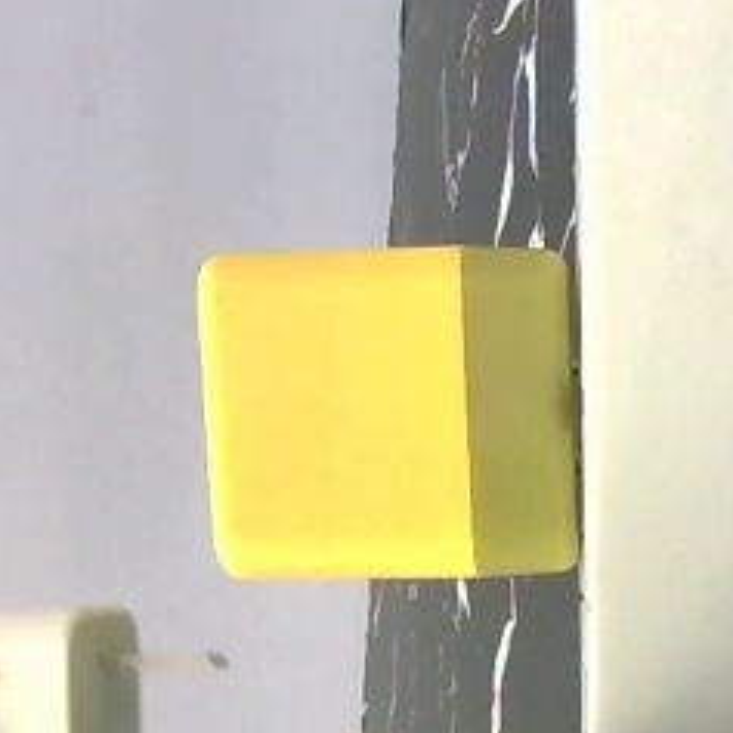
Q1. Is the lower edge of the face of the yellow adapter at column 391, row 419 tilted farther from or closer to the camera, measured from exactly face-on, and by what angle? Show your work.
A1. Normal (right, down, forward): (-0.24, -0.13, -0.96)
Result: 5 deg closer to the camera.

